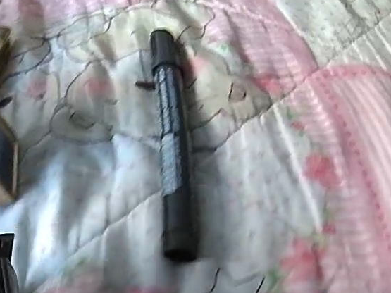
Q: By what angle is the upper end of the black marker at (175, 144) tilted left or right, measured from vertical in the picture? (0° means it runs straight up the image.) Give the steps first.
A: Ends: upper (161, 29); lower (177, 261)
Result: 4 degrees left.
